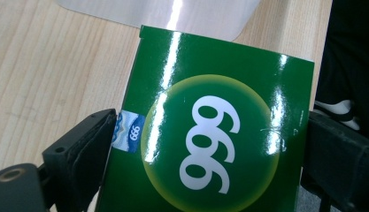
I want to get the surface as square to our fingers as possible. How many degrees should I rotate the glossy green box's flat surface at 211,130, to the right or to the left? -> 0 degrees.
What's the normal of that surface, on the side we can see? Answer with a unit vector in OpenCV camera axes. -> x=0.01, y=-0.15, z=-0.99
